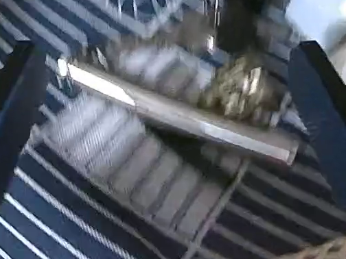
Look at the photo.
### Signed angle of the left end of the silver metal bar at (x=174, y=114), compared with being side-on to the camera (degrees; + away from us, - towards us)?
-2

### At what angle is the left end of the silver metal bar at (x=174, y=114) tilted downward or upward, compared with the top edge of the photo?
21° upward

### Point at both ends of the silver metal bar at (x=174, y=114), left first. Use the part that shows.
(x=56, y=63) and (x=295, y=155)

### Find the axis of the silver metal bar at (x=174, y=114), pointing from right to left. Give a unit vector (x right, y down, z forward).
(-0.93, -0.37, -0.03)

